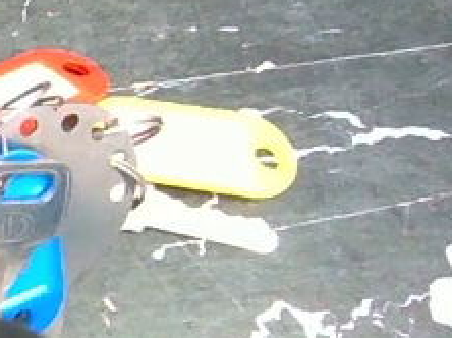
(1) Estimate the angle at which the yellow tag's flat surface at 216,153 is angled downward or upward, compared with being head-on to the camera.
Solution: Upward by 22 degrees.
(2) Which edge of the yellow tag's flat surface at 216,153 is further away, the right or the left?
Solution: The right edge.
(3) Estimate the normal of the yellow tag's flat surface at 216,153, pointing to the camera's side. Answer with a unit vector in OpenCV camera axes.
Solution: (0.32, -0.34, -0.88)
